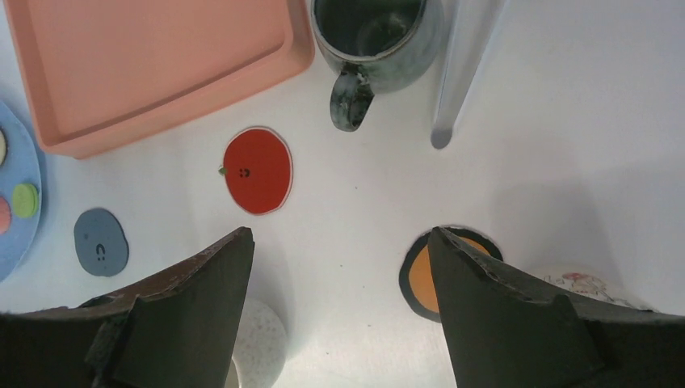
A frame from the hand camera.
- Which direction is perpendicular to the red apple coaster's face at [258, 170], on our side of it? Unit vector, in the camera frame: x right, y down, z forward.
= (-0.30, 0.05, -0.95)
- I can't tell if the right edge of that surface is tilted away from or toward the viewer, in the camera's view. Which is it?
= Toward
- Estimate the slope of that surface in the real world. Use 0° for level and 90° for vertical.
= 0 degrees
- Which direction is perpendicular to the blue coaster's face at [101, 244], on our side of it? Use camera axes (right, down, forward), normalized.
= (-0.30, 0.04, -0.95)
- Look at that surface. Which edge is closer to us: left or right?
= Right
